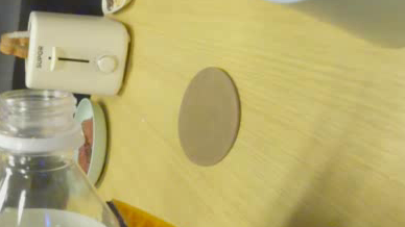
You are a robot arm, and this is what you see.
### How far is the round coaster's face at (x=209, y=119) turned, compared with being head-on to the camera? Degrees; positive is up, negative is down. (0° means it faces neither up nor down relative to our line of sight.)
3

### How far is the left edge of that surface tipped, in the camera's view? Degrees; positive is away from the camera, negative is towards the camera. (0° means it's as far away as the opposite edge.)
55

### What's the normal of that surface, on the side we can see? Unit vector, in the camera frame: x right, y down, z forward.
x=-0.83, y=-0.03, z=-0.55

